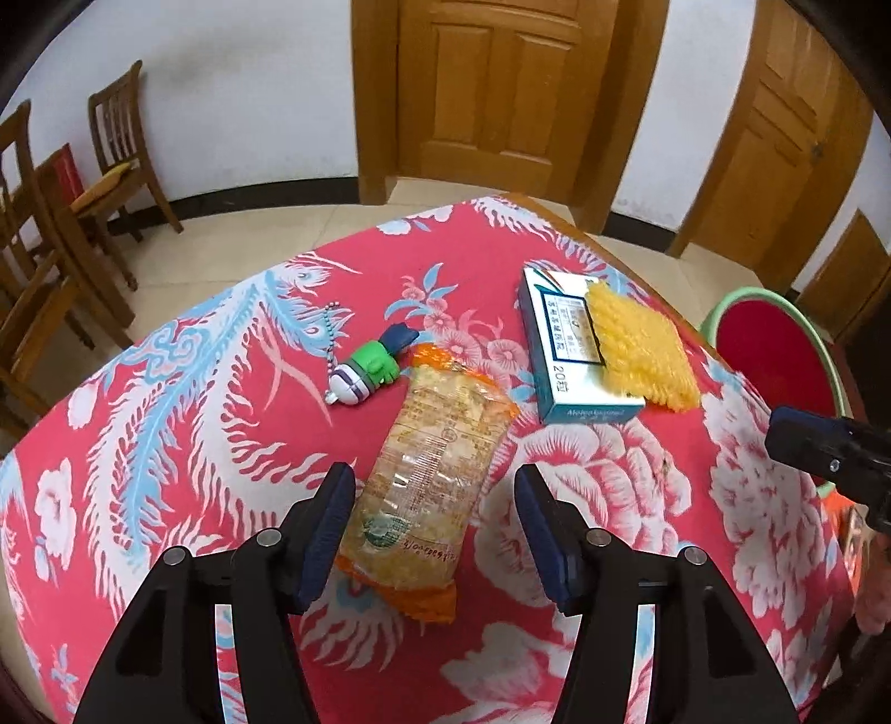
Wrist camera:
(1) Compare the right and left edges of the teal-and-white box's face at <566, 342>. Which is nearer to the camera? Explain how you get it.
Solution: Normal (right, down, forward): (0.08, -0.58, -0.81)
Result: Left
